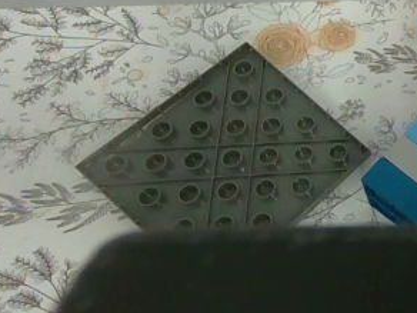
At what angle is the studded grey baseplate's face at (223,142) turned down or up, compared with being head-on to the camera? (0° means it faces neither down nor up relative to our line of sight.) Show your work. Normal (right, down, forward): x=-0.28, y=-0.30, z=-0.91
Result: 19° up.
